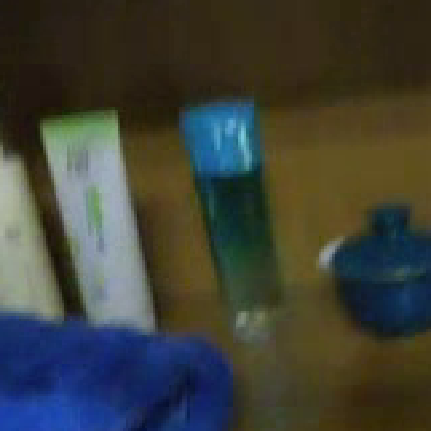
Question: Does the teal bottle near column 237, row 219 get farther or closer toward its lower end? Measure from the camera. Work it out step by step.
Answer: Ends: lower column 260, row 337; upper column 214, row 101
Axis, upper to lower (right, down, forward): (0.17, 0.93, 0.33)
Result: farther

